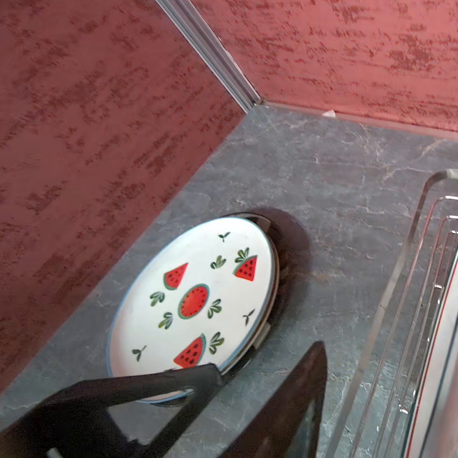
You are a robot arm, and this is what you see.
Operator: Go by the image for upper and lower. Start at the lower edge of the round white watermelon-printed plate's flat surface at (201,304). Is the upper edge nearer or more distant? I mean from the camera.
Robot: more distant
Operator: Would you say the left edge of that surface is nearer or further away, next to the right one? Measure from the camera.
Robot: further away
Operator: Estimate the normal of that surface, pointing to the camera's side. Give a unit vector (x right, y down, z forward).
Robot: [-0.59, -0.50, -0.63]
